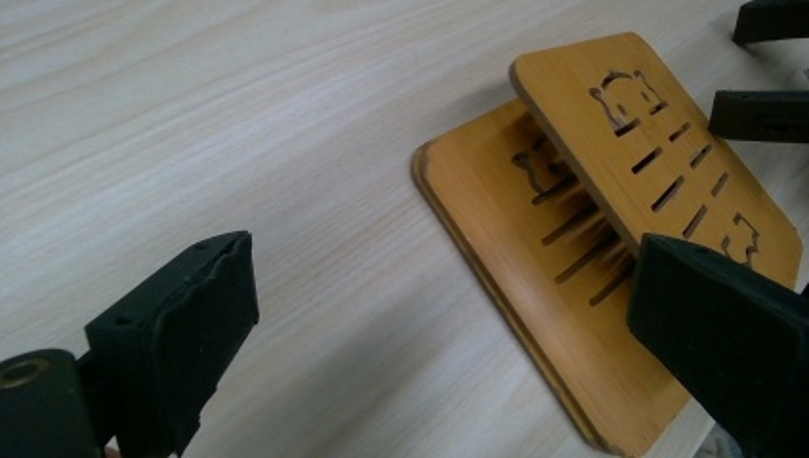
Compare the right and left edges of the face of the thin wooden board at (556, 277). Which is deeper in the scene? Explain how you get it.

Normal (right, down, forward): x=0.28, y=-0.30, z=-0.91
Result: Right

